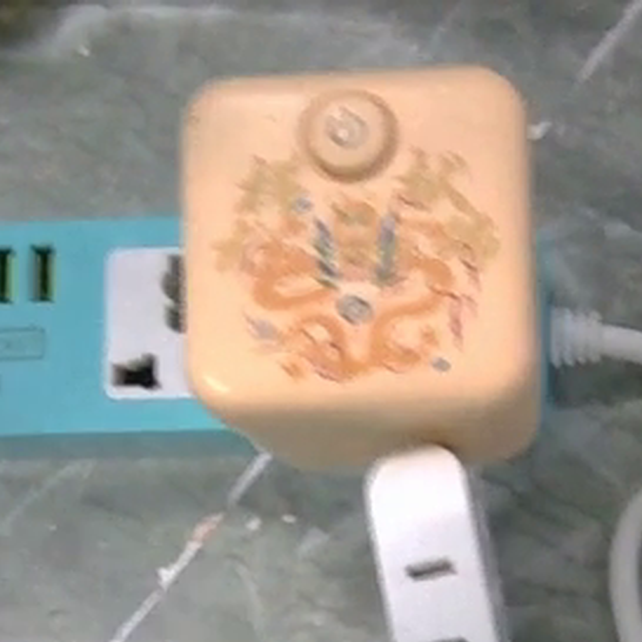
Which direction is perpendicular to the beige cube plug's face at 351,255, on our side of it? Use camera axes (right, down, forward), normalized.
[-0.21, -0.29, -0.93]
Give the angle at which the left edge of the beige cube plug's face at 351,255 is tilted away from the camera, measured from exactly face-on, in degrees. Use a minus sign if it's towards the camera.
11
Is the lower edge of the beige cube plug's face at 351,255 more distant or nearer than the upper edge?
nearer
